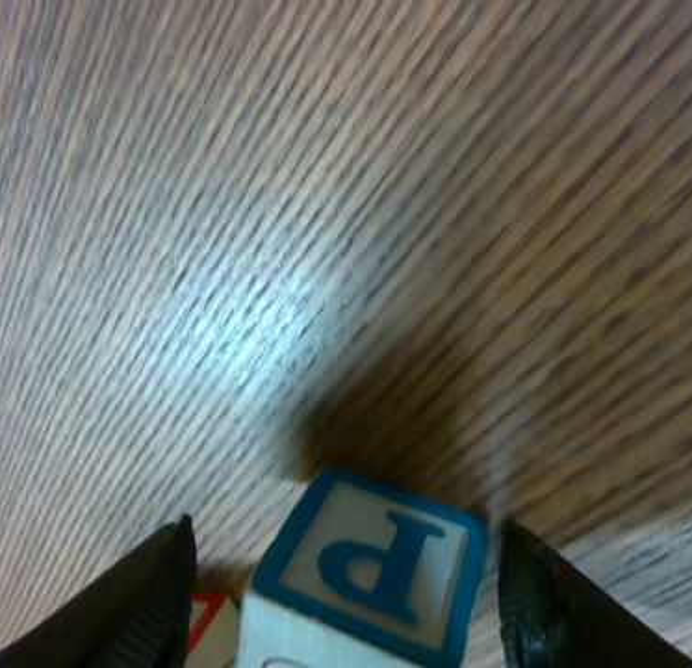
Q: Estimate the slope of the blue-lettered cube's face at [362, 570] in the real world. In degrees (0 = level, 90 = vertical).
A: 89 degrees
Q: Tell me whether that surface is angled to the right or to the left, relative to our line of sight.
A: right
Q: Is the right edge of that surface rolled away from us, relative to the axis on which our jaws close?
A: yes
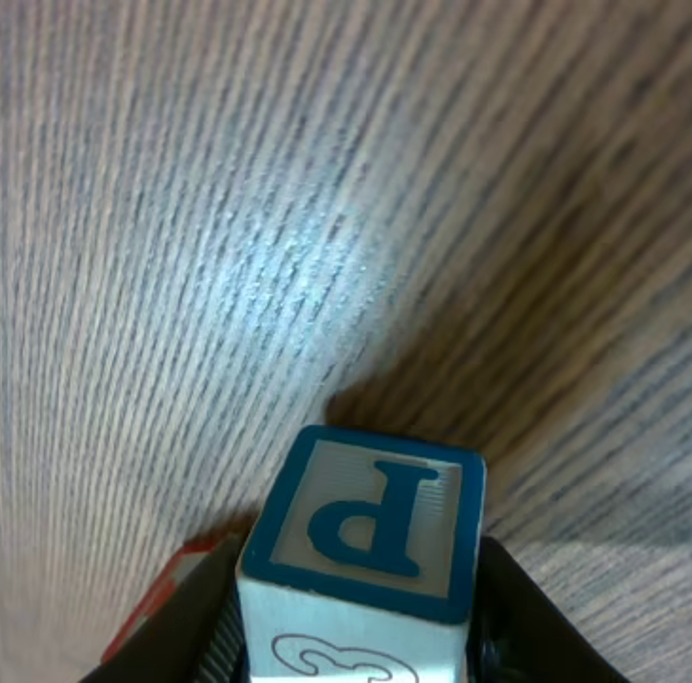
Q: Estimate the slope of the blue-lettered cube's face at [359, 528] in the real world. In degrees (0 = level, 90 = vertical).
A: 84 degrees
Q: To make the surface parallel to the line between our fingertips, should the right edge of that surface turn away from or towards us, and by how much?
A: turn it 3 degrees away from us
